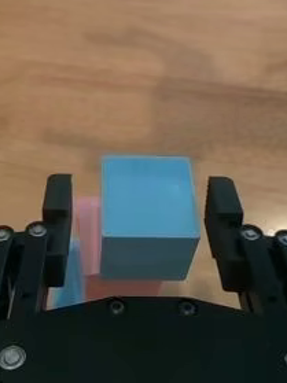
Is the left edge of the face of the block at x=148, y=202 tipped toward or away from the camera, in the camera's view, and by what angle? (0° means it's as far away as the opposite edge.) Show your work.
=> Normal (right, down, forward): [0.03, -0.57, -0.82]
Result: 3 degrees toward the camera
